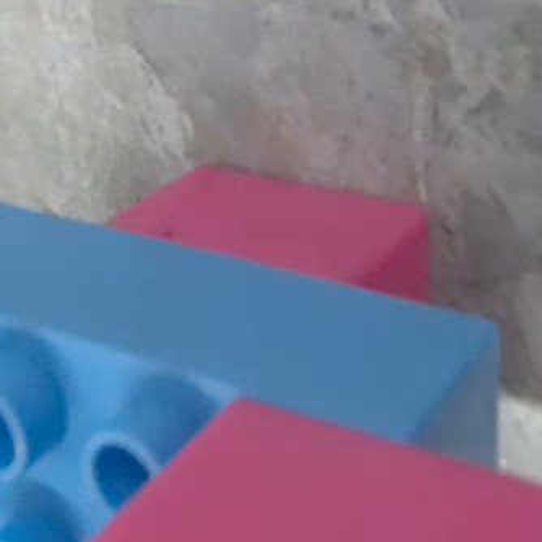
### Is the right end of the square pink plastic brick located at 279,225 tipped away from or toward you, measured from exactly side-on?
toward me

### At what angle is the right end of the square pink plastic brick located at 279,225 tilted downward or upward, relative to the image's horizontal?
downward by 12°

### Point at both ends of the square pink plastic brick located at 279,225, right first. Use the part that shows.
438,260 and 115,189

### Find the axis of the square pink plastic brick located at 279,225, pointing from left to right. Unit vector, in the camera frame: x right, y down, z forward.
[0.83, 0.20, -0.52]

